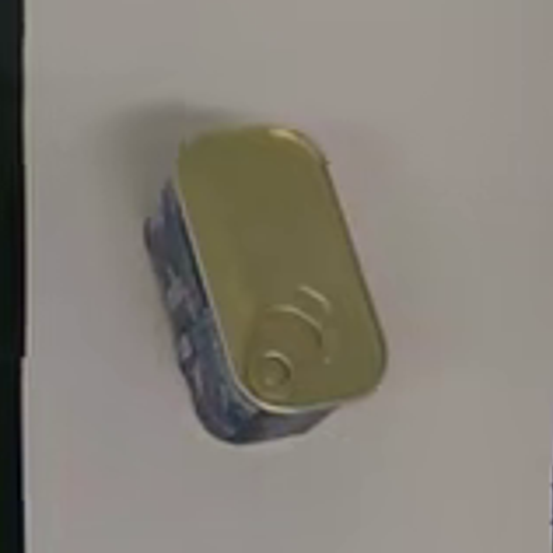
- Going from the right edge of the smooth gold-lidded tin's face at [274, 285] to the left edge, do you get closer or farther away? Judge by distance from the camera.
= closer
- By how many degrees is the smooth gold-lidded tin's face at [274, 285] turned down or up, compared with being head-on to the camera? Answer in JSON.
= {"direction": "up", "degrees": 22}
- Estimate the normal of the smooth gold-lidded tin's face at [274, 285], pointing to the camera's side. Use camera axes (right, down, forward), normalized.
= x=0.28, y=-0.37, z=-0.89
